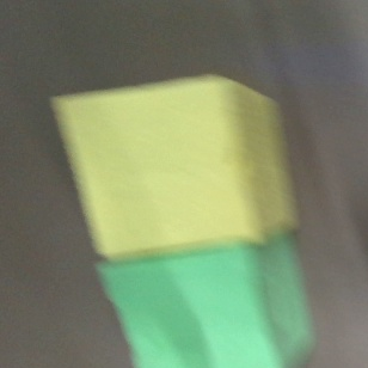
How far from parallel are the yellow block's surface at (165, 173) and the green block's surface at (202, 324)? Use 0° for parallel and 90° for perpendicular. 1°.
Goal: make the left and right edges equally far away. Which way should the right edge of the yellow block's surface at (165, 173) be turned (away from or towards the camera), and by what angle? Turn it away from the camera by 26°.
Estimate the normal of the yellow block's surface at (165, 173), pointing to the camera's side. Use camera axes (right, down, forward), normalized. (-0.41, 0.04, -0.91)
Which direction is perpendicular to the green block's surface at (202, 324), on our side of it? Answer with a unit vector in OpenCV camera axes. (-0.43, 0.04, -0.90)
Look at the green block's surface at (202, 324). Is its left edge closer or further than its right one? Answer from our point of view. Further.
